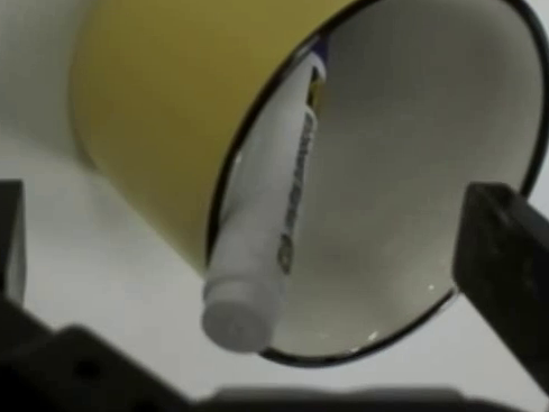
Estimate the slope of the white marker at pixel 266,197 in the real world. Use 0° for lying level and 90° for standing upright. 46°
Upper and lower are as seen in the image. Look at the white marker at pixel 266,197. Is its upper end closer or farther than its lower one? farther
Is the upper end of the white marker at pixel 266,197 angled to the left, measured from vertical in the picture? no
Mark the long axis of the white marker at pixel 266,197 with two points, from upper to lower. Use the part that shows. 303,46 and 228,350
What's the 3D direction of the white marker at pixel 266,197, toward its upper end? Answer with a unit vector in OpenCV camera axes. [0.16, -0.65, 0.75]
